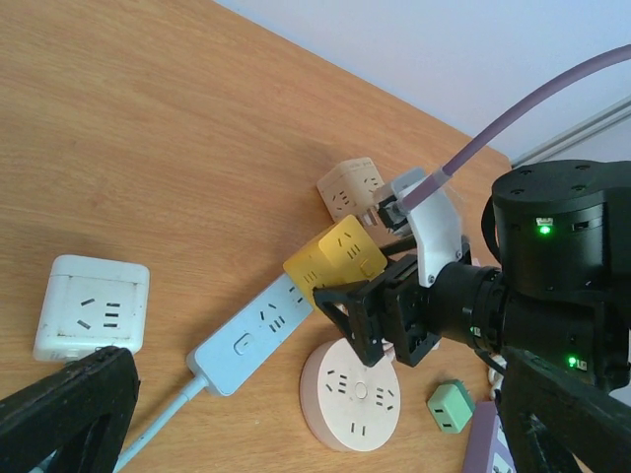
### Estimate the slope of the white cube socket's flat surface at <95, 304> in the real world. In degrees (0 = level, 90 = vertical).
1°

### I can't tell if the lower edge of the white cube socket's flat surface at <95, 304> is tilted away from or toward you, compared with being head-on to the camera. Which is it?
toward me

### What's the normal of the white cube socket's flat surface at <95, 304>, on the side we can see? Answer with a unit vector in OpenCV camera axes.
(0.56, -0.39, -0.74)

